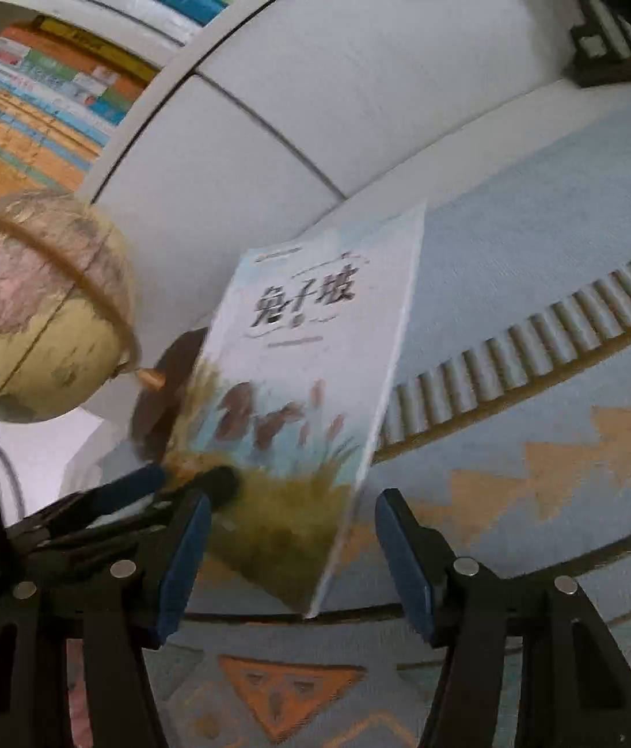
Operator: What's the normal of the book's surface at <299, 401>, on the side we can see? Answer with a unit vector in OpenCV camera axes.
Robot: (-0.60, -0.45, -0.66)
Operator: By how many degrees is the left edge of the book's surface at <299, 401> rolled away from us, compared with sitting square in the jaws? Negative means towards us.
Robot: 41
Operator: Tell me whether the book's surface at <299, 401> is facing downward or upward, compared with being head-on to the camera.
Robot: Up.
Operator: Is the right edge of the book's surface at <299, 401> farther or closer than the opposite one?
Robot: Closer.
